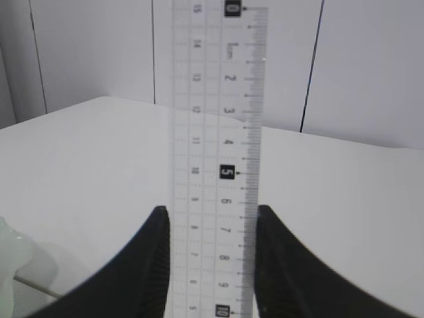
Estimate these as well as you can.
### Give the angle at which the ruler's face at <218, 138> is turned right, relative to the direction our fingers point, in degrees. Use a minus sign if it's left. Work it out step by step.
Normal (right, down, forward): [-0.17, 0.20, -0.97]
Fingers: [-0.02, -0.45, 0.89]
Result: -11

